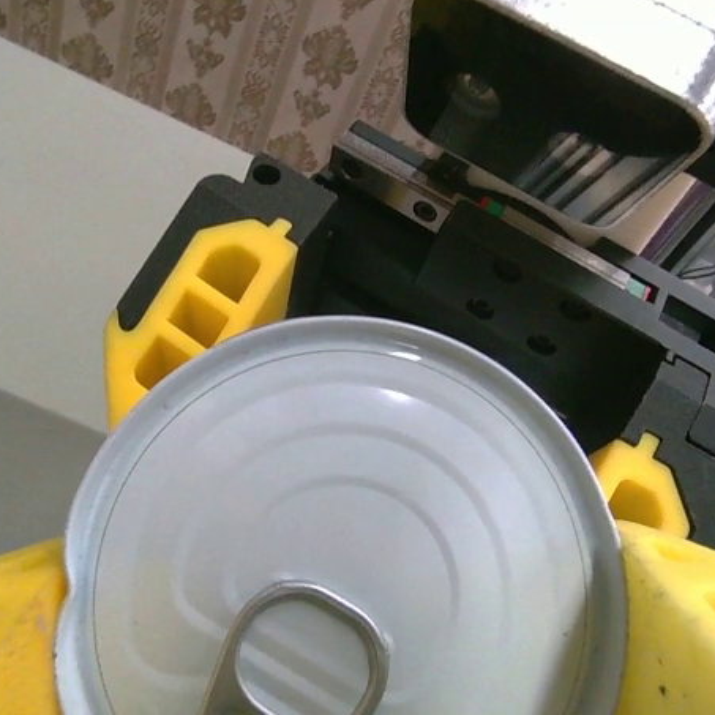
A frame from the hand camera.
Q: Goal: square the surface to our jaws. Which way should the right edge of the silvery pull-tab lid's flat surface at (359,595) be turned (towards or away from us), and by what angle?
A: turn it 2 degrees towards us
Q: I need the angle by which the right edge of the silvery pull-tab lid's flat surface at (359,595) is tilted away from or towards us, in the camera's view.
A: 3 degrees away
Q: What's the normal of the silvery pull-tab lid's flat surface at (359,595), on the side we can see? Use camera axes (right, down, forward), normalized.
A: [0.05, -0.17, -0.98]
